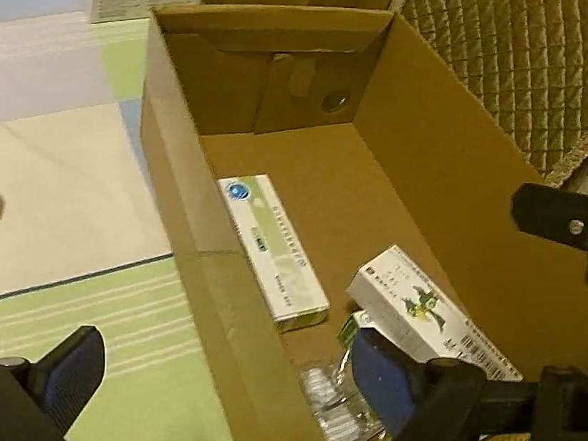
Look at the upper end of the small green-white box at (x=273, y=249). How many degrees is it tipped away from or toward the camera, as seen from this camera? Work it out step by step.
Ends: upper (x=237, y=171); lower (x=309, y=327)
Axis, lower to upper (right, down, forward): (-0.39, -0.77, 0.51)
Result: 29° away
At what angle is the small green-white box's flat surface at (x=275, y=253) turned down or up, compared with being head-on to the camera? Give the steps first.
Normal (right, down, forward): (0.27, -0.62, -0.74)
Result: 36° up
